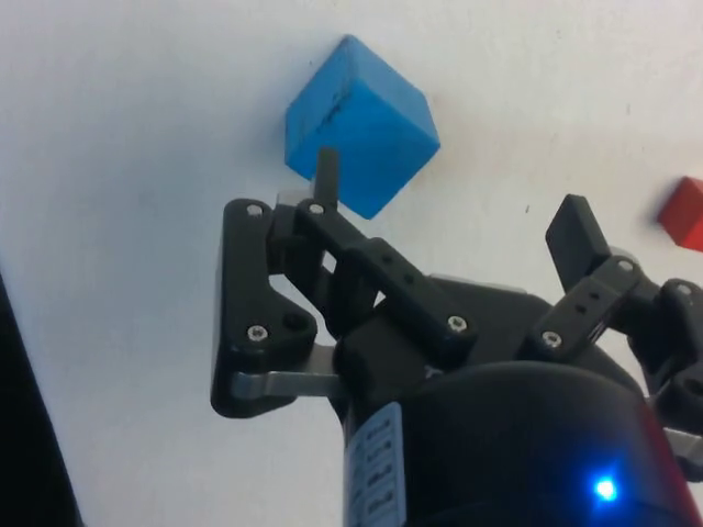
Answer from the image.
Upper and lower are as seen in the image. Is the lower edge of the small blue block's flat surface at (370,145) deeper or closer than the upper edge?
deeper
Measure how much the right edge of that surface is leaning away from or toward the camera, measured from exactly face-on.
4 degrees away from the camera
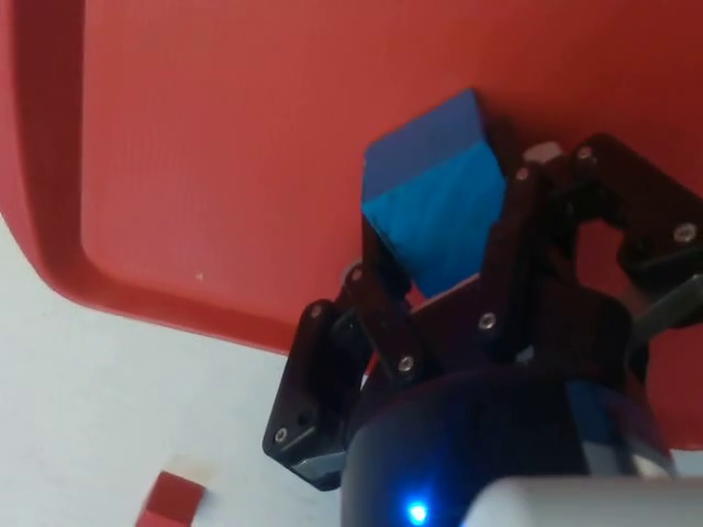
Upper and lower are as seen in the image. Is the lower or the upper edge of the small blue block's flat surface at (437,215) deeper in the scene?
the lower edge
